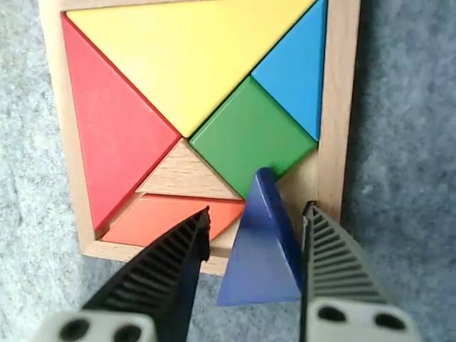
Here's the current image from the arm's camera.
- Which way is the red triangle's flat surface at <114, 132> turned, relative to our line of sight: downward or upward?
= Downward.
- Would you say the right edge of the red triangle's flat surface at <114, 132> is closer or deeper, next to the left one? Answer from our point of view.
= Closer.
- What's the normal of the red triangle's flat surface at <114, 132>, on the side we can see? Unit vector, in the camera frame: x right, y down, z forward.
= (-0.28, 0.28, -0.92)
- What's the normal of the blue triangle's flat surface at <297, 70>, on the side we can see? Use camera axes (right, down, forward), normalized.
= (-0.25, 0.30, -0.92)
